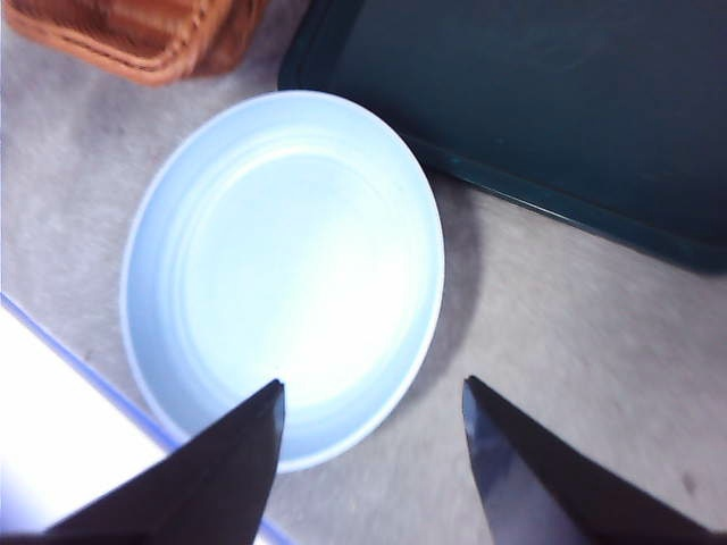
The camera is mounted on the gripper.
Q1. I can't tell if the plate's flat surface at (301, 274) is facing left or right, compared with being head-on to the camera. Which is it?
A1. left

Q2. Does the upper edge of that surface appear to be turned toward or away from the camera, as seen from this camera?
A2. away from the camera

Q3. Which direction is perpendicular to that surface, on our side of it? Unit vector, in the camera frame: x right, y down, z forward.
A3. (-0.41, -0.16, -0.90)

